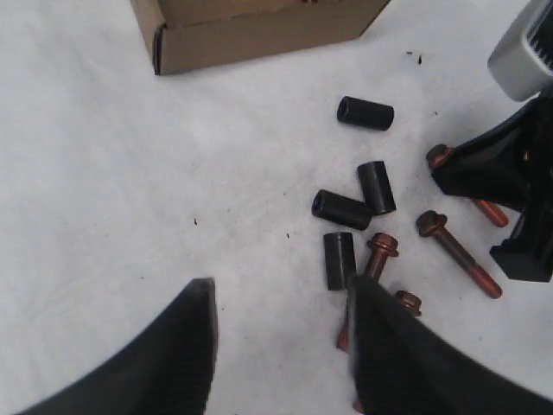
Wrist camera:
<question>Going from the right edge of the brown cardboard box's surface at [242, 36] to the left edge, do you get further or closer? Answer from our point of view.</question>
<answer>Closer</answer>
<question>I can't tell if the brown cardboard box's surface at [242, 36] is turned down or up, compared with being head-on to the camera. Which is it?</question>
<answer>Down</answer>
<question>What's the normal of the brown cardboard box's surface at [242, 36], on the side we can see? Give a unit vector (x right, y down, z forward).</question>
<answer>[0.35, 0.94, -0.07]</answer>
